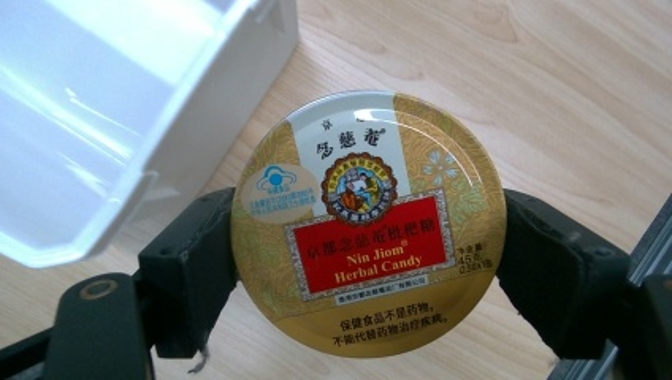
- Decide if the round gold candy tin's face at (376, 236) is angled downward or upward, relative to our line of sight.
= downward
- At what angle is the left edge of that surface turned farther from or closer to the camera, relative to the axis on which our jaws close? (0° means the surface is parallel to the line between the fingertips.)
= 2° closer to the camera
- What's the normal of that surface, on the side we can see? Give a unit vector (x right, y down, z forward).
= (0.04, 0.17, -0.99)
